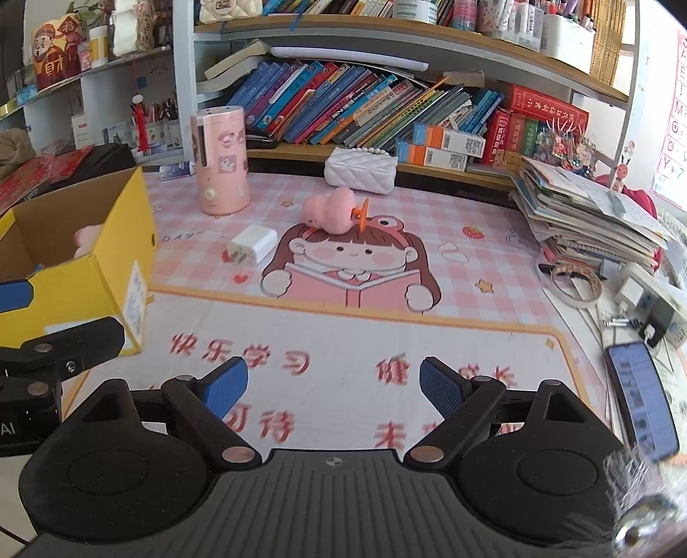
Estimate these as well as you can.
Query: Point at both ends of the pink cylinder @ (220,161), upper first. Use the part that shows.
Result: (217,107) and (225,214)
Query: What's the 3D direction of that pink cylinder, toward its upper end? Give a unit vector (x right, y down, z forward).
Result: (0.08, -0.79, -0.61)
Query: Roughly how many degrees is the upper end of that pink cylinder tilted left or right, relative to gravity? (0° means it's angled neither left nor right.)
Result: 1 degree right.
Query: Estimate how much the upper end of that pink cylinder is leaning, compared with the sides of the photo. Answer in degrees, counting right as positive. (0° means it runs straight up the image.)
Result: -4
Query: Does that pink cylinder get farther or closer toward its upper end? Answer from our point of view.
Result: Closer.
